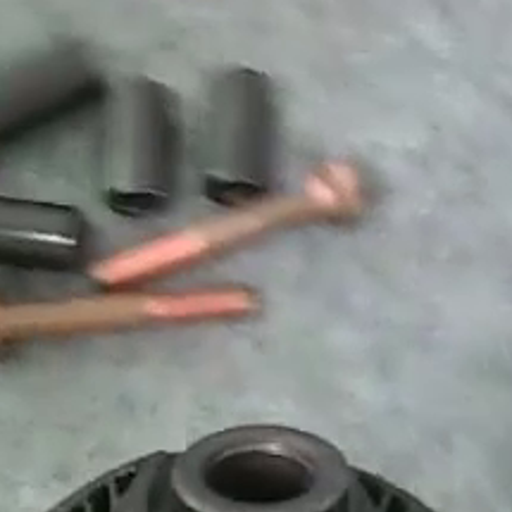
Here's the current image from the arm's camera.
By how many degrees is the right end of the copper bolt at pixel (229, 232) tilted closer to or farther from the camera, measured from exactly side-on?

0°

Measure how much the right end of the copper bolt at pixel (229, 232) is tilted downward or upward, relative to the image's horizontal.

20° upward

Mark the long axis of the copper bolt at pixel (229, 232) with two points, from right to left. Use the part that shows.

(362, 182) and (93, 282)

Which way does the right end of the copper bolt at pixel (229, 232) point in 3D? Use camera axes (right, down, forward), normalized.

(0.94, -0.35, 0.02)

